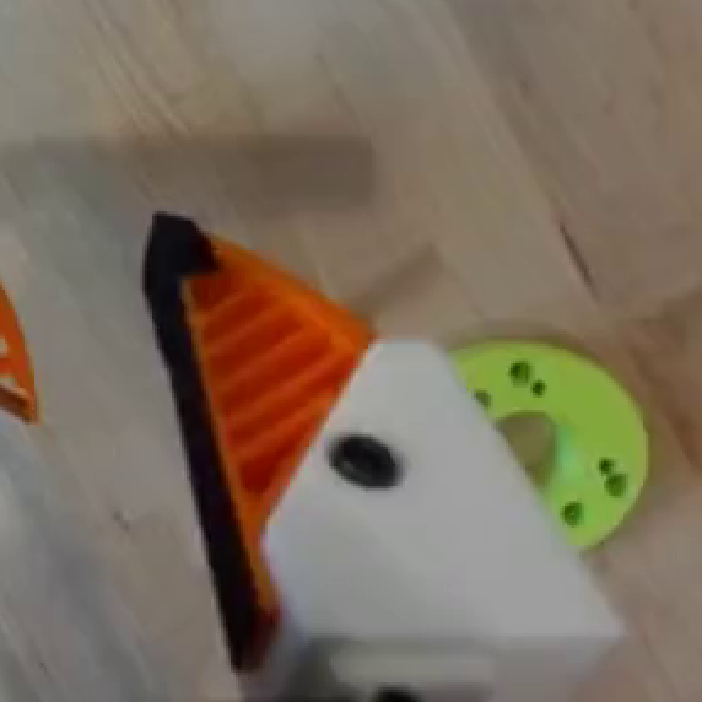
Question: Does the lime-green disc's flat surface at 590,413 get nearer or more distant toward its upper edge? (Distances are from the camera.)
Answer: nearer

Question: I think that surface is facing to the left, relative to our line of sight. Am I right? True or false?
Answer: false

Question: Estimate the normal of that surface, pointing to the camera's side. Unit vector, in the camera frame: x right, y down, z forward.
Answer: [0.29, 0.17, -0.94]

